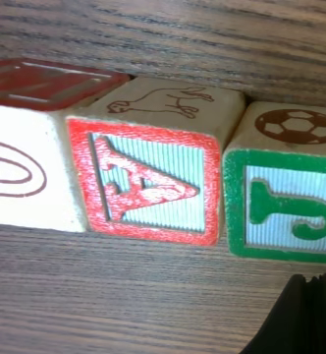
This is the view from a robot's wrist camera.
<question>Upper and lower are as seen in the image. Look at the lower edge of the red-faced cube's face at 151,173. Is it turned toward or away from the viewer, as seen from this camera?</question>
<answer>away</answer>
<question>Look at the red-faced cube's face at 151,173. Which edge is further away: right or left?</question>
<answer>left</answer>
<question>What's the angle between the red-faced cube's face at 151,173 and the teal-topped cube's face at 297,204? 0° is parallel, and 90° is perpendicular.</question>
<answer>2°</answer>
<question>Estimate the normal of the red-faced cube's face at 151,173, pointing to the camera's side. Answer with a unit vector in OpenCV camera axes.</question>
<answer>(-0.36, 0.49, -0.79)</answer>
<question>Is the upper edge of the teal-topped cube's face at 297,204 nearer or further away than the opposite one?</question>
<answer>nearer</answer>
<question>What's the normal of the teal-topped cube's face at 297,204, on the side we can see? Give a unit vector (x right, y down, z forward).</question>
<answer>(-0.37, 0.51, -0.78)</answer>
